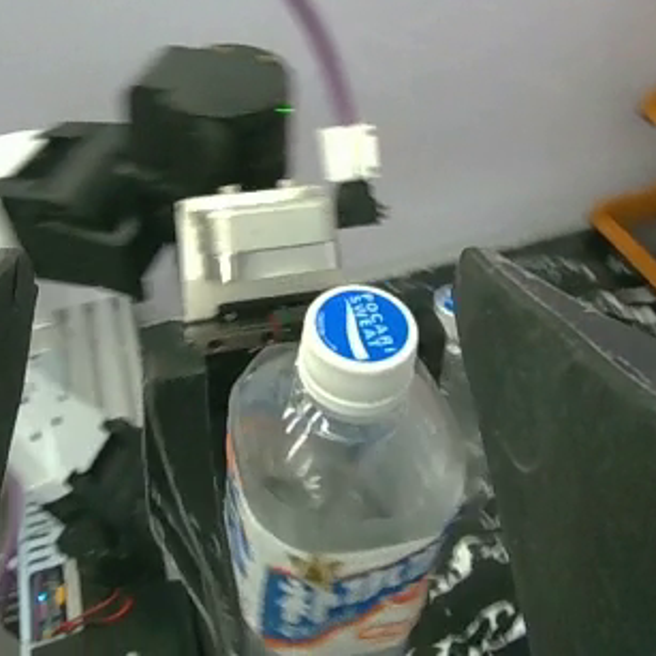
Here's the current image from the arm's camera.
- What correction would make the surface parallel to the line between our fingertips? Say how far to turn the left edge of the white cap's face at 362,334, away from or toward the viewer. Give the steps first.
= Normal (right, down, forward): (0.08, -0.62, -0.78)
Line between the fingertips: (1.00, -0.02, 0.09)
Result: turn it 1 degree away from the viewer
